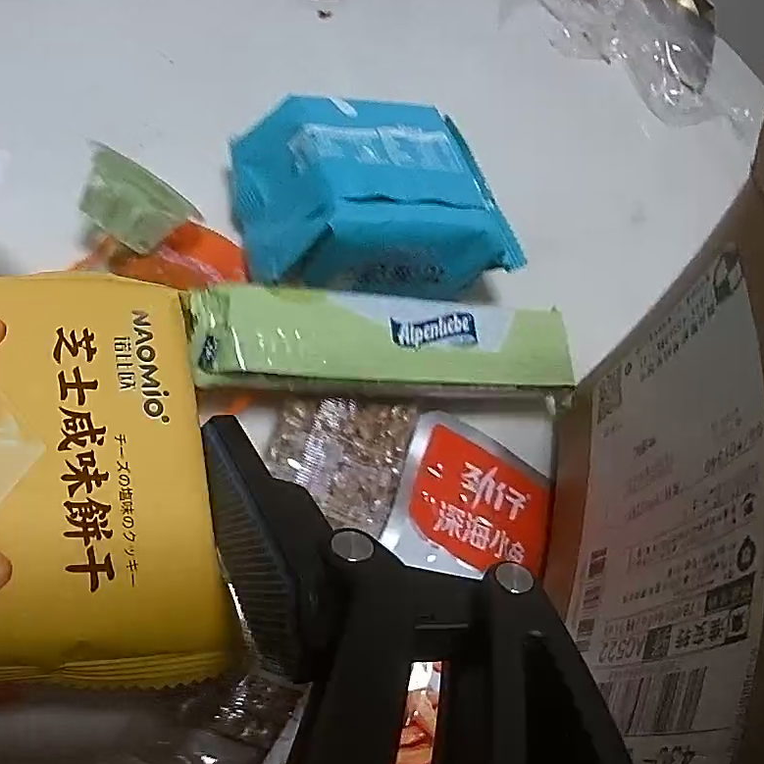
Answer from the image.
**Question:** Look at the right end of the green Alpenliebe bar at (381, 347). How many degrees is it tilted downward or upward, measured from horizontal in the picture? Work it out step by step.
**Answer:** Ends: right (578, 361); left (179, 329)
Result: 5° down.

